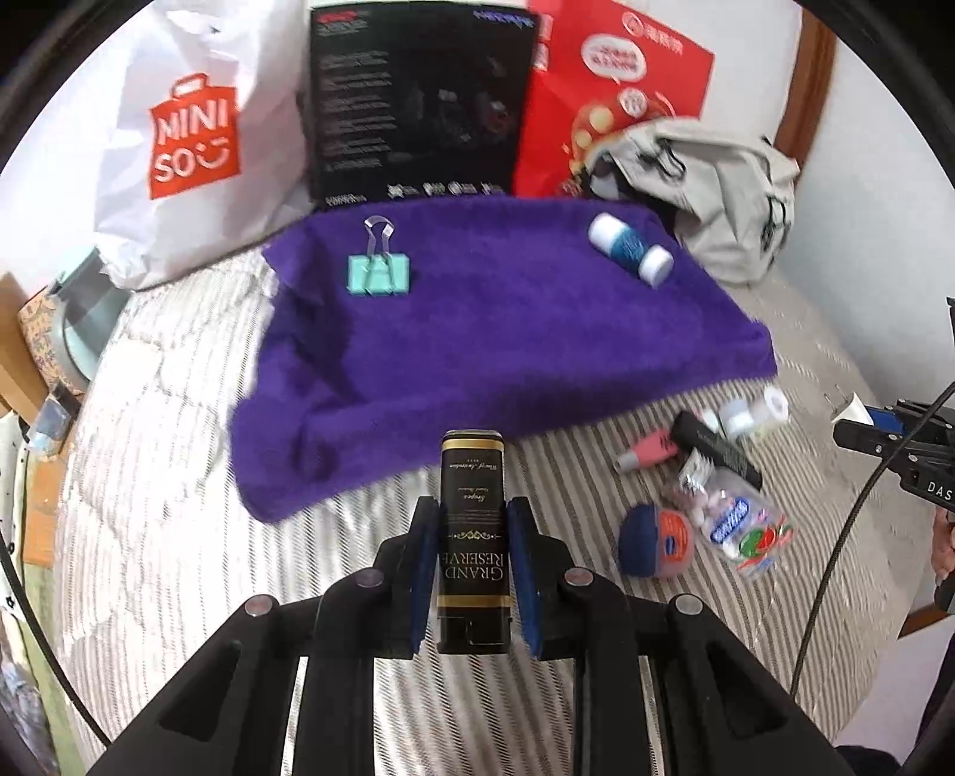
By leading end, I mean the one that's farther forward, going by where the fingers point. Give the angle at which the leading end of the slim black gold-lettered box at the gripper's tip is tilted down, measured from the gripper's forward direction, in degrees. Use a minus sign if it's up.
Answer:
-44
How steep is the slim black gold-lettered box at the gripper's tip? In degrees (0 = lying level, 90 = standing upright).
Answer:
2°
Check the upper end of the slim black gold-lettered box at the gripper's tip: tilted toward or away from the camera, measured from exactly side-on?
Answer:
Away from the camera
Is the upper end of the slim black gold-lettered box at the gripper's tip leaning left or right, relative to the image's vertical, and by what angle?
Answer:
Left by 1°
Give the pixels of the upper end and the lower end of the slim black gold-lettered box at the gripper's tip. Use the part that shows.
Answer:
column 470, row 430 and column 474, row 654
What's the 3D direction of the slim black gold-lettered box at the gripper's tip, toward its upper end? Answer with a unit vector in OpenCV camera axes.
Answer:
x=-0.02, y=-0.82, z=0.57
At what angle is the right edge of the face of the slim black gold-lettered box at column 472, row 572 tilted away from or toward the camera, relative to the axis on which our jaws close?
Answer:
0°
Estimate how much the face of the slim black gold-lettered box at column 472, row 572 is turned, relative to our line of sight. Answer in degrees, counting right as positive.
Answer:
1
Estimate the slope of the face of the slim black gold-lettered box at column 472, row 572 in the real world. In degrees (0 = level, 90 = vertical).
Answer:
5°
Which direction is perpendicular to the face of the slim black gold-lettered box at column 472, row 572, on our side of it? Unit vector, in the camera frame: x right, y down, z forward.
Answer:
x=0.03, y=-0.55, z=-0.83
